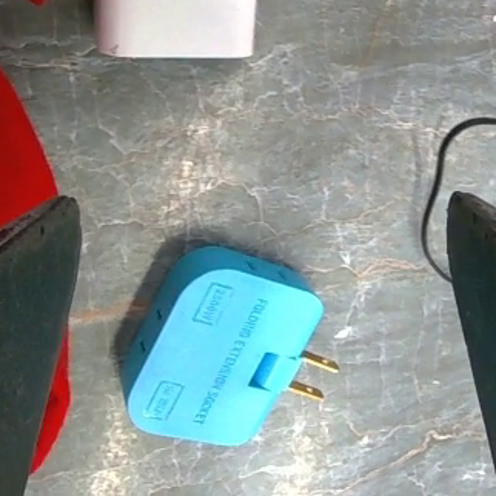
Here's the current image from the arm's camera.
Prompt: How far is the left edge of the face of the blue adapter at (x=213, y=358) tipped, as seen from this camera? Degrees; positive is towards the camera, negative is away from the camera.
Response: 20

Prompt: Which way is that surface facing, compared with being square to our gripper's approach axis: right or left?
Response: Right

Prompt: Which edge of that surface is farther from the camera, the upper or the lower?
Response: Lower

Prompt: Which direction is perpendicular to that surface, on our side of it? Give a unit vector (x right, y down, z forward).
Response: [0.32, 0.46, -0.83]

